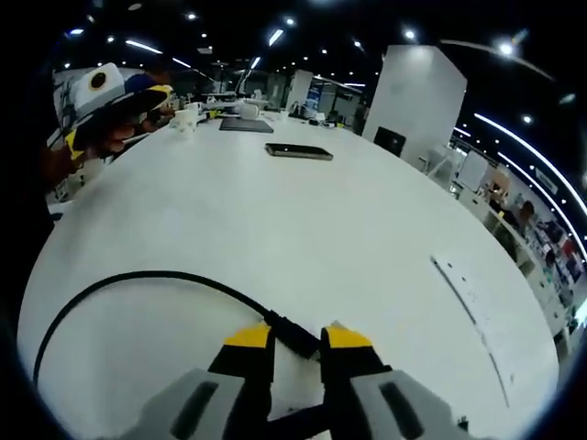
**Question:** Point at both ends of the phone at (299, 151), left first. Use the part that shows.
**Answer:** (265, 149) and (332, 155)

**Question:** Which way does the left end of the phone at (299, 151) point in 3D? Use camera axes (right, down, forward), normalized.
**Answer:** (-0.93, 0.05, -0.37)

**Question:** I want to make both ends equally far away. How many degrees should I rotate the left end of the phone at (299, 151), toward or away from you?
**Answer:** turn it 24 degrees away from me

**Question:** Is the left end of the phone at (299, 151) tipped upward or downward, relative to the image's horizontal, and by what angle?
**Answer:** 5 degrees up

